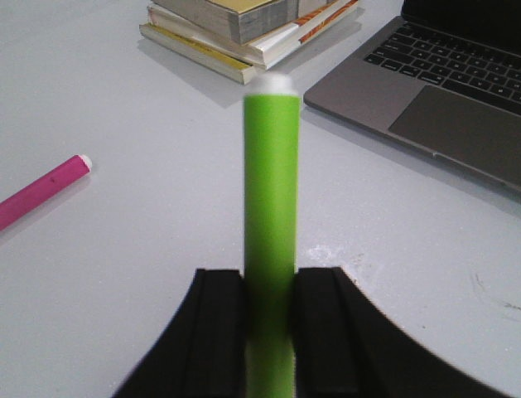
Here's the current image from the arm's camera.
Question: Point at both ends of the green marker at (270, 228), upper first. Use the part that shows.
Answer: (271, 73) and (269, 397)

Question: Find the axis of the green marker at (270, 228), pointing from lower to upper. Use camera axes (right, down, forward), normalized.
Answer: (0.00, -0.97, -0.23)

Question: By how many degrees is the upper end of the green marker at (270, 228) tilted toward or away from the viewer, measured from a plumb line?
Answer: 36 deg away from the viewer

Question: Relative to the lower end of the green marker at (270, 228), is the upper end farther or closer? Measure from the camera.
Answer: closer

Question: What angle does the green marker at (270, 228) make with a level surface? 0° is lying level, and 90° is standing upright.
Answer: 54 deg

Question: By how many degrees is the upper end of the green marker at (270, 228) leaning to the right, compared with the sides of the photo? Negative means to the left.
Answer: 0

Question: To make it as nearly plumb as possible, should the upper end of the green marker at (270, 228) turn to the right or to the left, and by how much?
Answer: turn it 1 deg to the right

